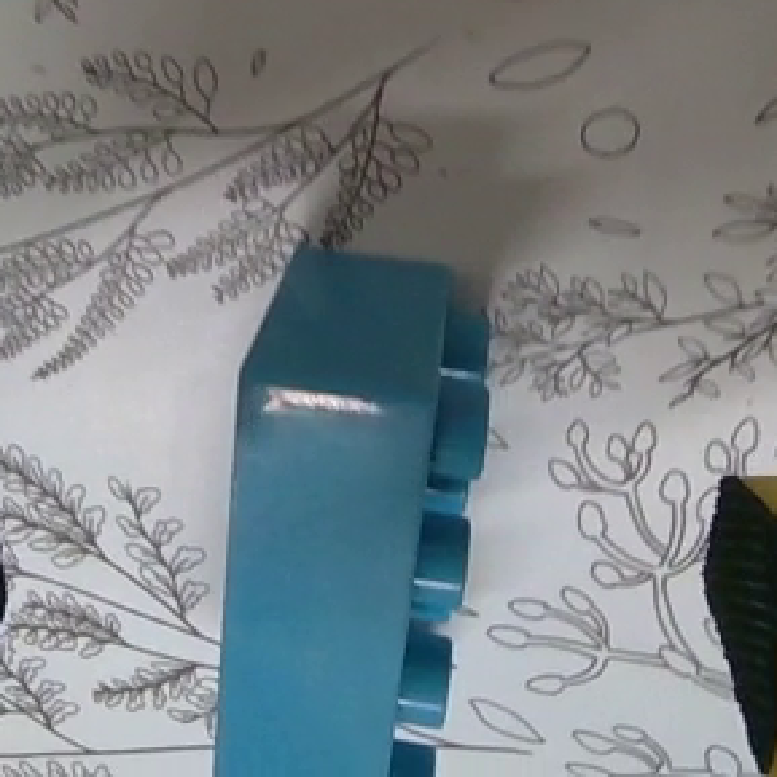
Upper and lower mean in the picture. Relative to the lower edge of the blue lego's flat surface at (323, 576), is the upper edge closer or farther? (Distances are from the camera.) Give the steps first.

Normal (right, down, forward): [-0.07, 0.50, -0.86]
Result: Closer

